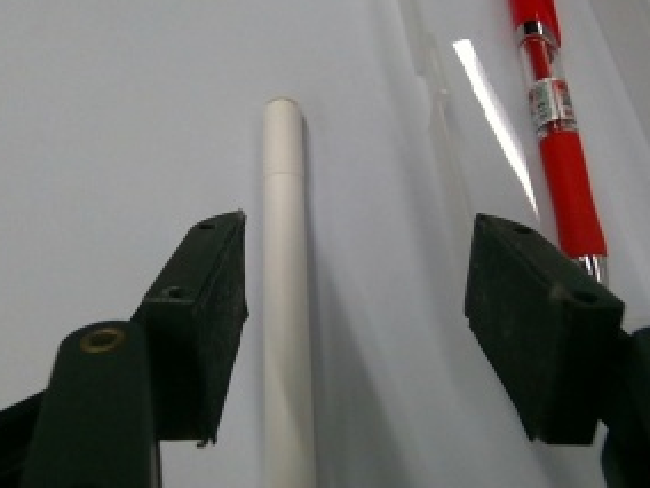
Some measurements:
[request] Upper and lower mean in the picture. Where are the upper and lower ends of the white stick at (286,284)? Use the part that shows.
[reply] (282,99) and (290,487)
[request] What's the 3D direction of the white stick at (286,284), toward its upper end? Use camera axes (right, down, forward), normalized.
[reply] x=-0.04, y=-0.97, z=0.25
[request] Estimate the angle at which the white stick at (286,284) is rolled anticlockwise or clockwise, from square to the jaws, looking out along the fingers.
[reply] 3 deg anticlockwise
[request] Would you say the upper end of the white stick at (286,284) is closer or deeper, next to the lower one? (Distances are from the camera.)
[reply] deeper
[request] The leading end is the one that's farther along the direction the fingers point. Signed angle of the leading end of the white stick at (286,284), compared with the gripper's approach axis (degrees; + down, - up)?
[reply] -54
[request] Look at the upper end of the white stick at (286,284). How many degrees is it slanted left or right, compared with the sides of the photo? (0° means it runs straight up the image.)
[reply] 1 deg left
